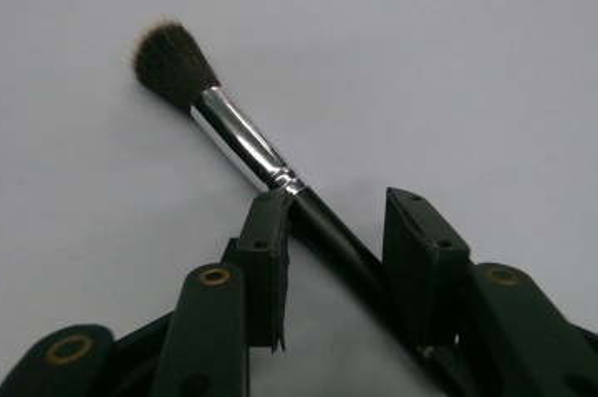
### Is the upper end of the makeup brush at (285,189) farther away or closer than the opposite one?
farther away

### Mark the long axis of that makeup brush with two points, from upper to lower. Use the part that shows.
(145,34) and (417,336)

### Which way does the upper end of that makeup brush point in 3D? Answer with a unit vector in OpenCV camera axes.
(-0.66, -0.73, 0.17)

